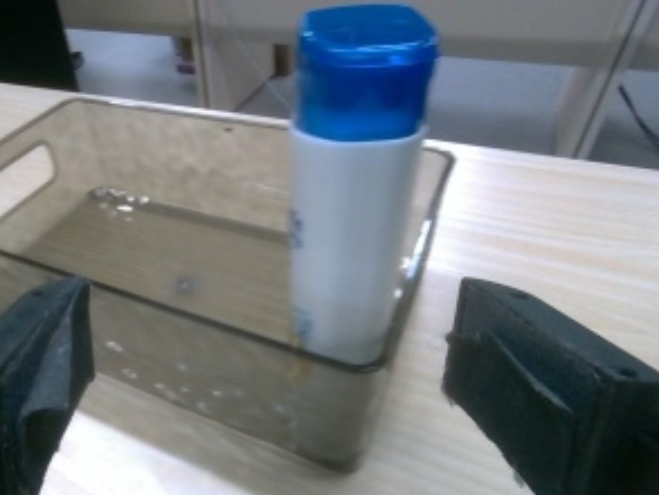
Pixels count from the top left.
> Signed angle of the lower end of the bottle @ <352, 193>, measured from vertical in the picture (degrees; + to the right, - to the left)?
-5
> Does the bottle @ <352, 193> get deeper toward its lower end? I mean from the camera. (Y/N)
Y
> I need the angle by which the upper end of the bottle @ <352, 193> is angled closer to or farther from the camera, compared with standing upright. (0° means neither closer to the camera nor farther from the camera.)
4 degrees farther
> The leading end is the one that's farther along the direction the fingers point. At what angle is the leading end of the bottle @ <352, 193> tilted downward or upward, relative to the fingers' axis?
69 degrees down
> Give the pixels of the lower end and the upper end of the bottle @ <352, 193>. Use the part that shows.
<337, 361> and <368, 5>
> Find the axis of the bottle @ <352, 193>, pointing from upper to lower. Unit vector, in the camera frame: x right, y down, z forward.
(-0.04, 0.80, 0.59)
